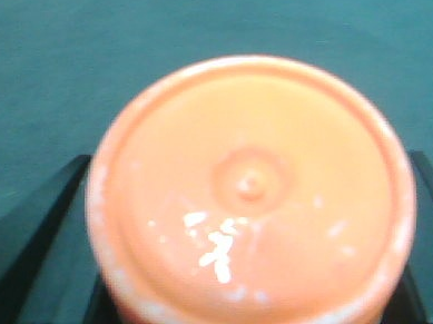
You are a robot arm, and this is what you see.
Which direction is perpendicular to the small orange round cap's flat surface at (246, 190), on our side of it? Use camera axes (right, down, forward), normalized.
(-0.03, -0.51, -0.86)
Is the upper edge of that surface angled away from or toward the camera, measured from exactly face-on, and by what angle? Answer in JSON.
{"direction": "away", "degrees": 28}
